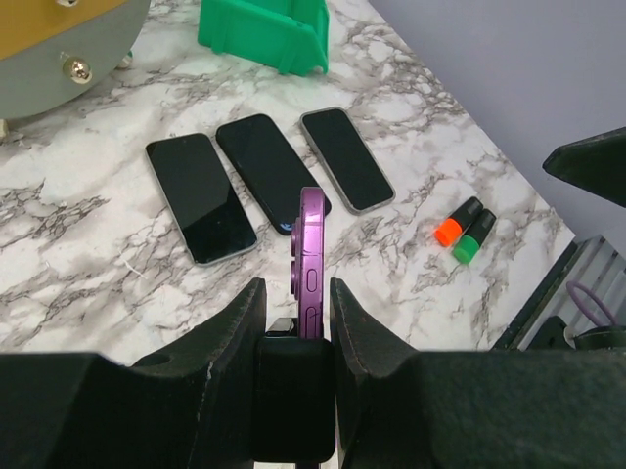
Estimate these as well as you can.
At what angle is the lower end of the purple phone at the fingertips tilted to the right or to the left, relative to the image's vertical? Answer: 2° left
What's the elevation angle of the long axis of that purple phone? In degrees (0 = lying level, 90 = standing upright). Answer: 14°
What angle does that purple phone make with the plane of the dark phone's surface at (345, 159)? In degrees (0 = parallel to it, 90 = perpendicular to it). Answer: 14°
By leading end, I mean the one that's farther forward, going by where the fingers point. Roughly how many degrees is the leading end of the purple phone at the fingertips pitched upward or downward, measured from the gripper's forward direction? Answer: 29° up
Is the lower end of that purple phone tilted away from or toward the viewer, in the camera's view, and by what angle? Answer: 8° toward
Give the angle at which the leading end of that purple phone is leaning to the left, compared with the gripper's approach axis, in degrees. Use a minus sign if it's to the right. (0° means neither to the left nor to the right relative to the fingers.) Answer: -2
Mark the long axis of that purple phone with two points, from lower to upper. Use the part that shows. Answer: (308, 337) and (312, 187)
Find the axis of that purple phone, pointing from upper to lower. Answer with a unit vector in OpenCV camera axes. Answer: x=-0.03, y=0.98, z=-0.20
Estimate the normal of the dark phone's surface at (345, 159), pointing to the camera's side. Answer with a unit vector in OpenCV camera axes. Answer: x=0.35, y=-0.40, z=-0.85
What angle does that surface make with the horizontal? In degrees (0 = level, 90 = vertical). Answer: 1°
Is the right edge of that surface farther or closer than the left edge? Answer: farther
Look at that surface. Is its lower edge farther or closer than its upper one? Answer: closer
